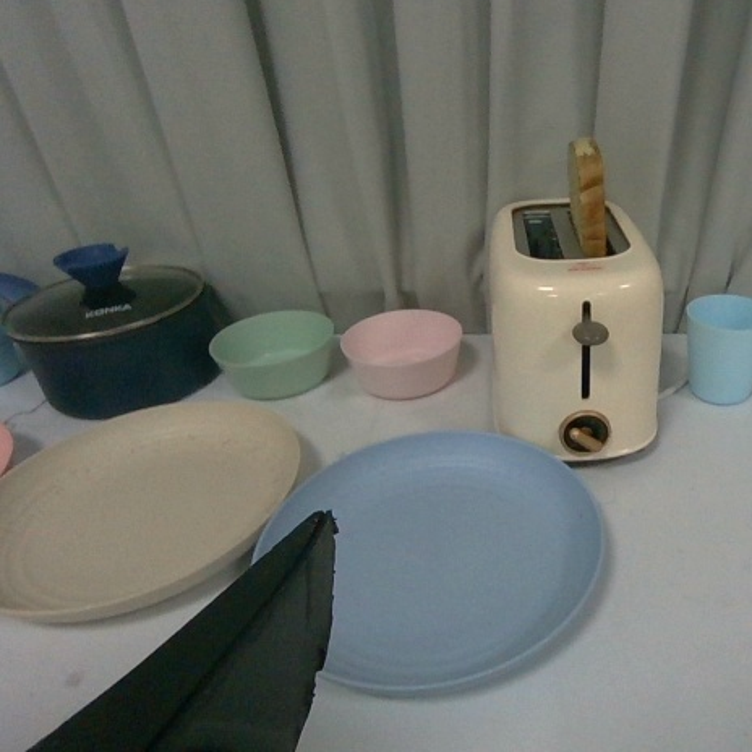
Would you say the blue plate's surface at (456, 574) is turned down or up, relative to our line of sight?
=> up
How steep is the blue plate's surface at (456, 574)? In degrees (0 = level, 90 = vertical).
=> 2 degrees
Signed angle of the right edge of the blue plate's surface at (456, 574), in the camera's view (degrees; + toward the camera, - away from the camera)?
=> 7
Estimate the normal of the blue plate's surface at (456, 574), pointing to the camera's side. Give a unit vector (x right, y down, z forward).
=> x=-0.14, y=-0.85, z=-0.50
